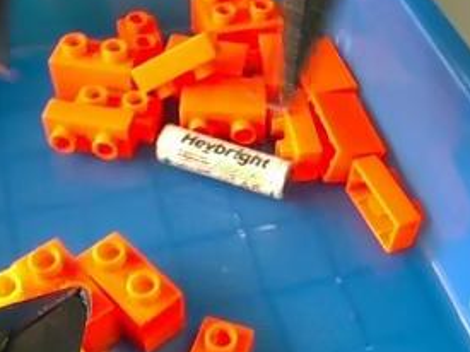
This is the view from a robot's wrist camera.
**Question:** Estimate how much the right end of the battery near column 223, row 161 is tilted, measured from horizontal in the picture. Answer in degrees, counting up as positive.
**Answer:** -18

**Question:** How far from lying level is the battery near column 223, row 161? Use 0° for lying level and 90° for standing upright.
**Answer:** 2 degrees

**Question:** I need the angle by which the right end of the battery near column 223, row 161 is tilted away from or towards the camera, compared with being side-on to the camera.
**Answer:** 17 degrees towards

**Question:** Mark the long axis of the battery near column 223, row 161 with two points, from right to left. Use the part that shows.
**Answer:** column 287, row 182 and column 157, row 139

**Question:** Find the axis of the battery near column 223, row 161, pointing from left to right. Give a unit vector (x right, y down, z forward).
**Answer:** (0.92, 0.30, -0.27)

